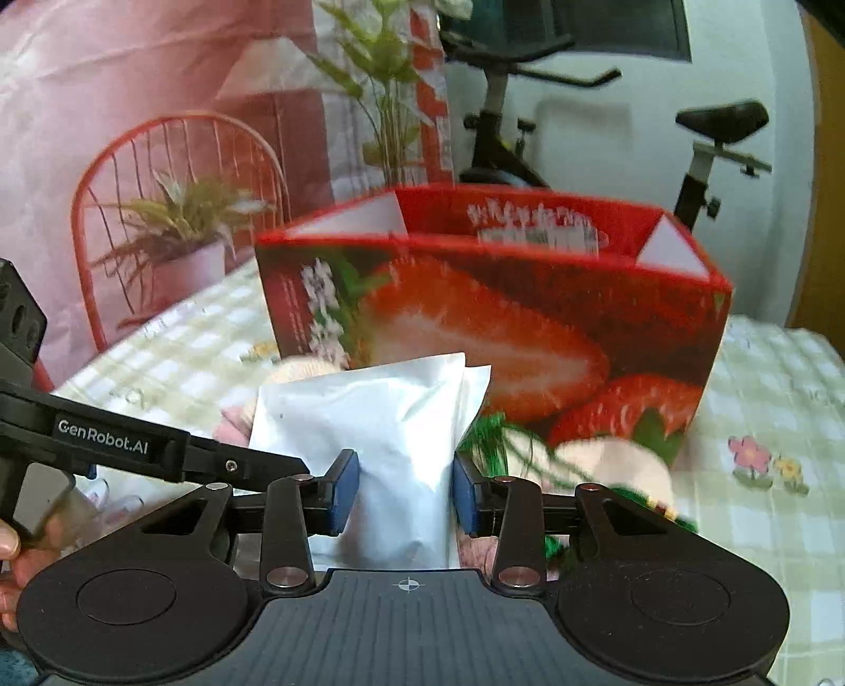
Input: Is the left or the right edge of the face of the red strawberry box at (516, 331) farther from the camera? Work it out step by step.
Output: Normal (right, down, forward): (-0.42, 0.47, -0.78)
Result: left
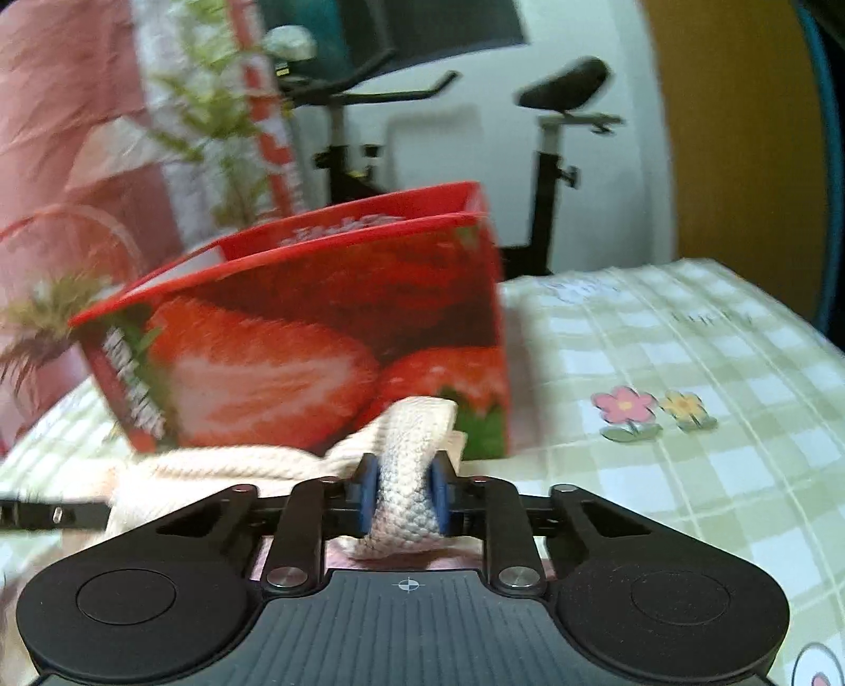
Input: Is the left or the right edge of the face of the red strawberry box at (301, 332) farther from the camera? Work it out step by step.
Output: Normal (right, down, forward): (-0.14, 0.45, -0.88)
Result: left
